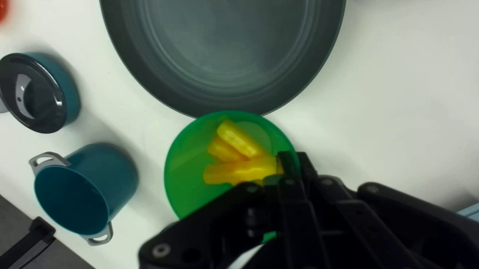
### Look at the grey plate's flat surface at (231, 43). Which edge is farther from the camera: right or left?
Left.

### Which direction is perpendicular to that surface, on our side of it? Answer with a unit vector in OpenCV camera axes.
[-0.22, 0.36, -0.90]

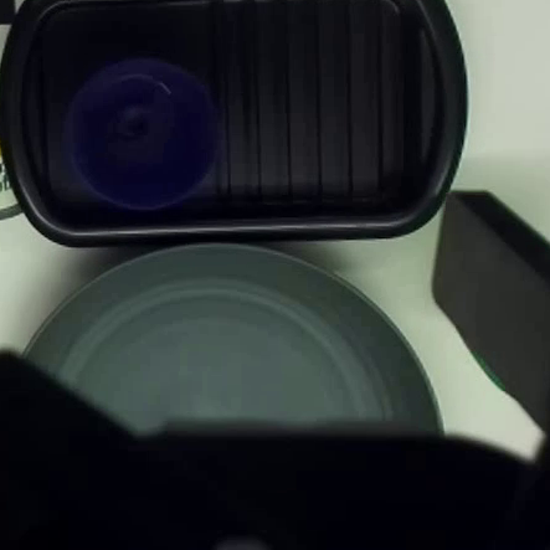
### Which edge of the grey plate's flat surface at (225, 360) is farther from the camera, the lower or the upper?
Lower.

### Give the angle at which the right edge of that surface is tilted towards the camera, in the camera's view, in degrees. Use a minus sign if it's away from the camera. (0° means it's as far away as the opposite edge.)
-7

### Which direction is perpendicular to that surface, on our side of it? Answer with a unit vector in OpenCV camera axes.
[0.17, 0.30, -0.94]

